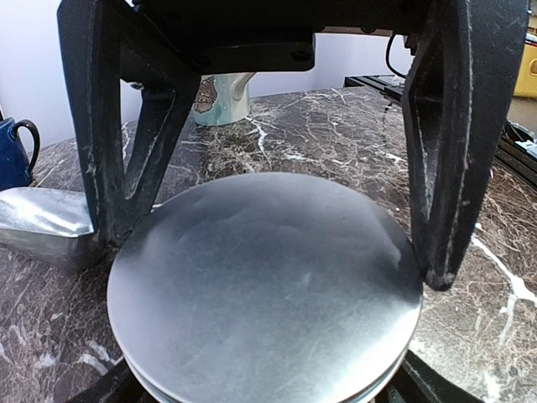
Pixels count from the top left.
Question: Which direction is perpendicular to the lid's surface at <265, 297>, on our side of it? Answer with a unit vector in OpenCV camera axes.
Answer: [-0.05, -0.74, -0.67]

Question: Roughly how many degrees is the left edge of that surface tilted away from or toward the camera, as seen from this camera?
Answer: 4° away.

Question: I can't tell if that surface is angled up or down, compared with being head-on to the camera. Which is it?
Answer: Up.

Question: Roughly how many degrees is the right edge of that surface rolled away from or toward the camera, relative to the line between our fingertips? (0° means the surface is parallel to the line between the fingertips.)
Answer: 2° toward.

